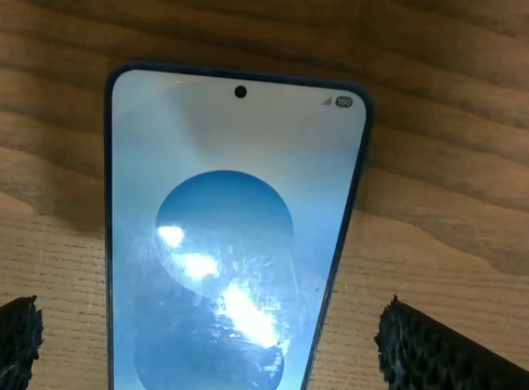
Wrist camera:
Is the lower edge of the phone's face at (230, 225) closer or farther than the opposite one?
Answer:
farther
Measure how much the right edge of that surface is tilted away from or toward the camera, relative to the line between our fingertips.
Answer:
1 degree toward the camera
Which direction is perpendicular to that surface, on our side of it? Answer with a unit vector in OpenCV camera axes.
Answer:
[0.12, 0.33, -0.94]
